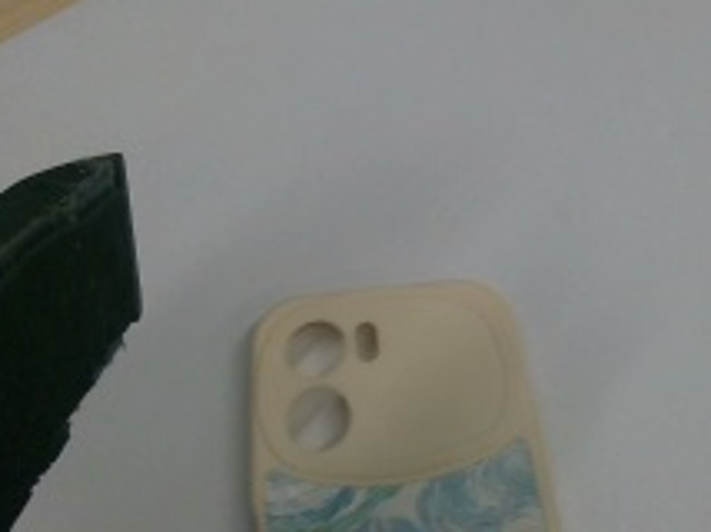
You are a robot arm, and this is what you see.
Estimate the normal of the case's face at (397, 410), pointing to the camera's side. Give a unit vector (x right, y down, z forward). x=-0.01, y=-0.49, z=-0.87
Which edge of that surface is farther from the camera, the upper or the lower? upper
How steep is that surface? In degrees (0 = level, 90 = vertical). 1°
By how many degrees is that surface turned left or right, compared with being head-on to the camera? 2° right
